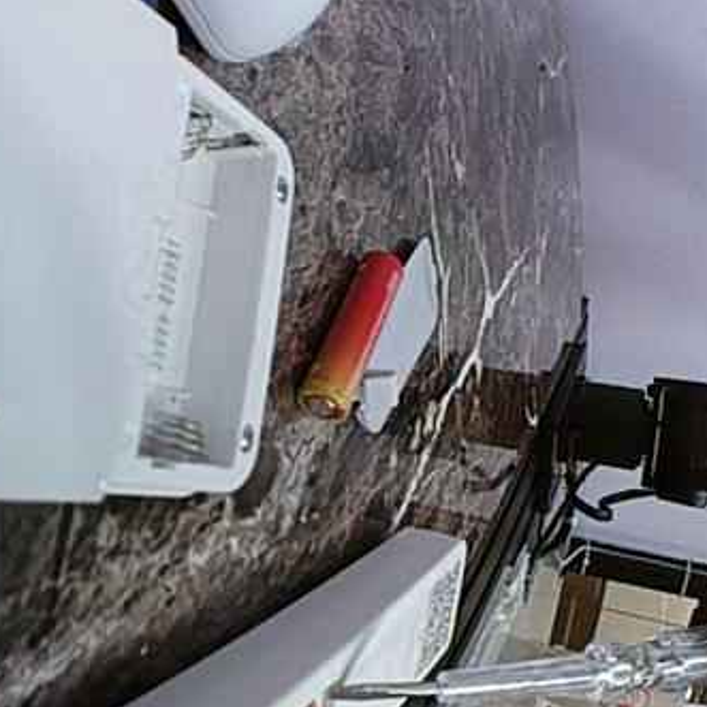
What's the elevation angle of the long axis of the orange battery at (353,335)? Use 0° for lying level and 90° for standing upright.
1 degree.

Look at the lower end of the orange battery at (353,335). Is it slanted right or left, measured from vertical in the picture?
Left.

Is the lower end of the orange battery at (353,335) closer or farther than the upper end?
Closer.

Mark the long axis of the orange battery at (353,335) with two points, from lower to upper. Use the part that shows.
(314,416) and (389,252)

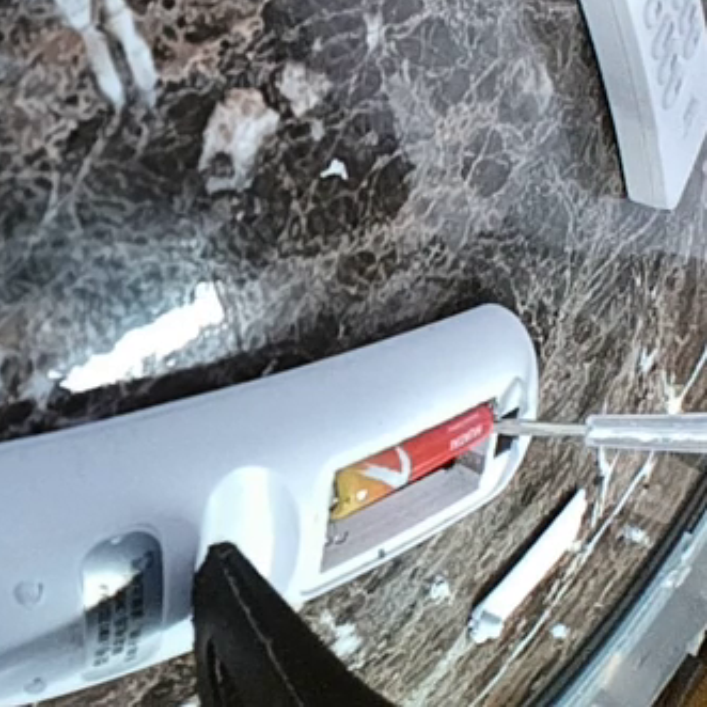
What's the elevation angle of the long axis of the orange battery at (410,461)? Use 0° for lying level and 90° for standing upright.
1 degree.

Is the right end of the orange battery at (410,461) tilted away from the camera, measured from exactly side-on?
Yes.

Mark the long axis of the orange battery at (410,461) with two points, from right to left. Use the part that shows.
(494,417) and (325,501)

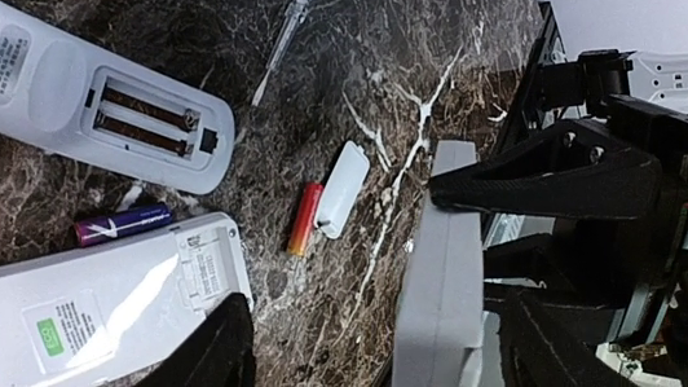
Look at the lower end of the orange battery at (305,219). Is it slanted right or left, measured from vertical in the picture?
Left.

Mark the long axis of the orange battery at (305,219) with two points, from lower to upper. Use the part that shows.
(295,255) and (315,182)

